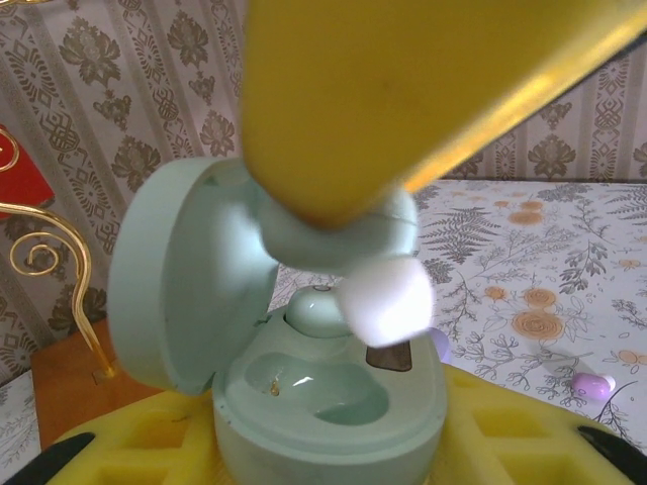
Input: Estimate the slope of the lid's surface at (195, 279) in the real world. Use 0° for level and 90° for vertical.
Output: 79 degrees
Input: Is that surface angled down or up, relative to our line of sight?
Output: down
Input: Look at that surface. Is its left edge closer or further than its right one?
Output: closer
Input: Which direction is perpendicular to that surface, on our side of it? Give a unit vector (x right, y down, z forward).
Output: (0.98, 0.11, -0.16)
